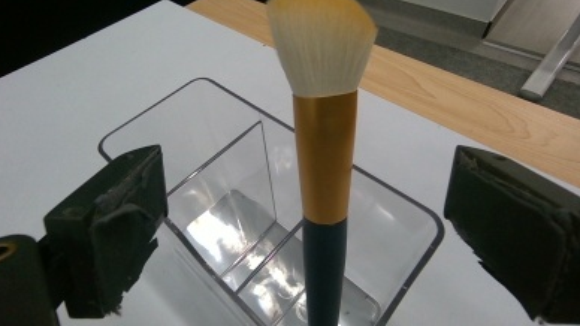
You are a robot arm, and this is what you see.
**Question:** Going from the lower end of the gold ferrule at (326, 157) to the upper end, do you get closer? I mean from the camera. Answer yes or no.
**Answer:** Yes

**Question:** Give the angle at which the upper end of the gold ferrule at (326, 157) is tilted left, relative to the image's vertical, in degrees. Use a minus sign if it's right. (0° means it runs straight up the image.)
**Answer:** -1

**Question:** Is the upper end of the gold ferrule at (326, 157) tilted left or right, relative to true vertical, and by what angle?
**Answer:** Left by 4°

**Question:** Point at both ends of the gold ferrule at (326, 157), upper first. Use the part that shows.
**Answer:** (327, 92) and (325, 223)

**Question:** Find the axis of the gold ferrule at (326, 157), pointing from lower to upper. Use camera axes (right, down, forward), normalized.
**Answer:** (-0.02, -0.93, -0.36)

